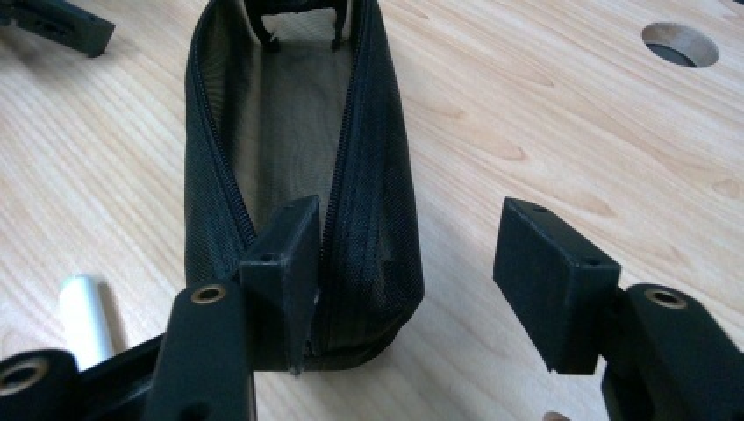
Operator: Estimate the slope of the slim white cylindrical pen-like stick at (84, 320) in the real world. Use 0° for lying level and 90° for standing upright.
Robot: 2°
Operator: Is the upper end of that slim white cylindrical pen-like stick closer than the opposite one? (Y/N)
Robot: N
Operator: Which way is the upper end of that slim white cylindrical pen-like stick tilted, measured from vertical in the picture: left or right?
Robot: left
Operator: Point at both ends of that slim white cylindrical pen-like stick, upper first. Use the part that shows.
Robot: (72, 276) and (95, 365)
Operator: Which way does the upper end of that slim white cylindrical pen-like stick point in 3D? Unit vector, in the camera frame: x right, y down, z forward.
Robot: (-0.55, -0.71, 0.44)
